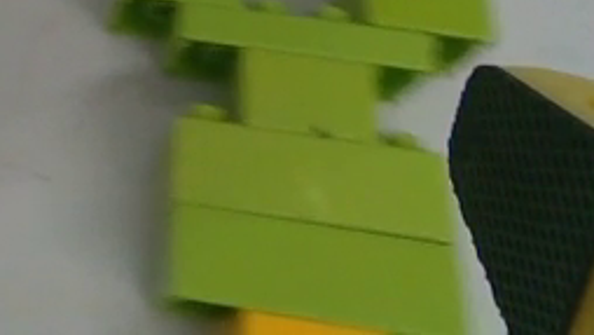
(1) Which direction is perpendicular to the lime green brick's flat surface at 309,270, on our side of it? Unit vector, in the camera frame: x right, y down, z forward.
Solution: (0.23, -0.24, -0.94)
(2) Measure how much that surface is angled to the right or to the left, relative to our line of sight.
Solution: 14 degrees right
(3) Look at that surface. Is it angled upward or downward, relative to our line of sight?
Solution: up
